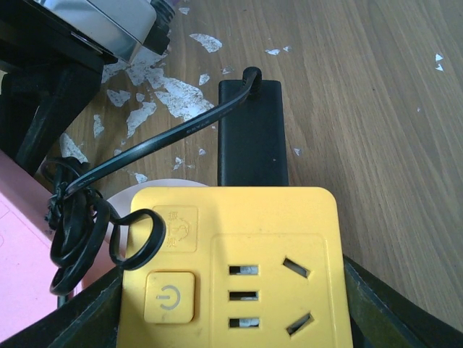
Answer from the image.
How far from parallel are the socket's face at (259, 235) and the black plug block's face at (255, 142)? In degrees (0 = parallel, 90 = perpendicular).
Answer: 3 degrees
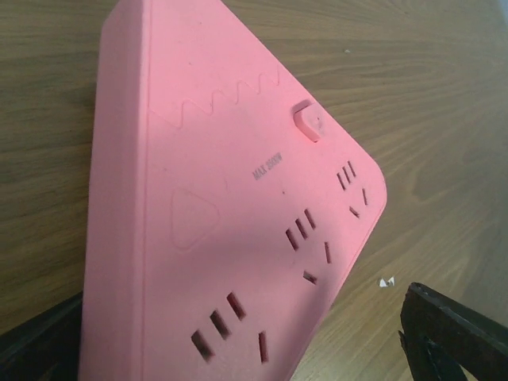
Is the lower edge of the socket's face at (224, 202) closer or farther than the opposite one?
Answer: closer
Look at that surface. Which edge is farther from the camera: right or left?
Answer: right
